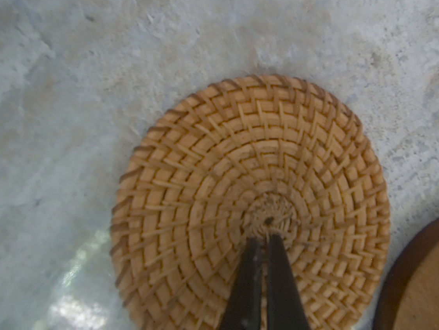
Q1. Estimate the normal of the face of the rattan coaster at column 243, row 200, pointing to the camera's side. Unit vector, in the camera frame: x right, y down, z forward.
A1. x=0.04, y=0.18, z=-0.98

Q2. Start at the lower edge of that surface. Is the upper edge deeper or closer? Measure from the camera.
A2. closer

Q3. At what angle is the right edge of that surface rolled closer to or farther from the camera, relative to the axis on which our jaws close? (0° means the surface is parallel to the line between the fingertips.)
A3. 11° farther from the camera

